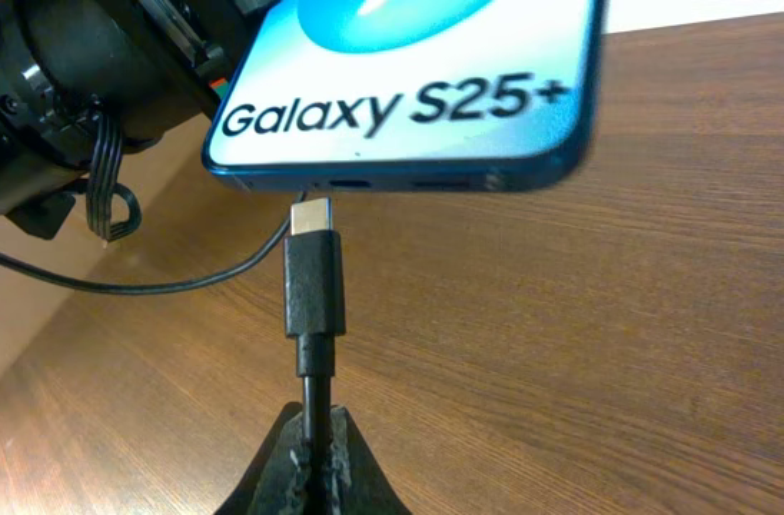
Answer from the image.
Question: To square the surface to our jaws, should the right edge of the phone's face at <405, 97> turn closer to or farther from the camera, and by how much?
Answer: Turn it farther from the camera by 27°.

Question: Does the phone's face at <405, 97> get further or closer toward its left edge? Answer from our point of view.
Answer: Further.

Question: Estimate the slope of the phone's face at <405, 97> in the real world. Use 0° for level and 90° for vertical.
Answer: 15°.

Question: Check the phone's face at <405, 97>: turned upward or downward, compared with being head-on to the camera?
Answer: Up.

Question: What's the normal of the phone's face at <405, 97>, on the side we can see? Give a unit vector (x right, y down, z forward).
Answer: (-0.33, -0.39, -0.86)

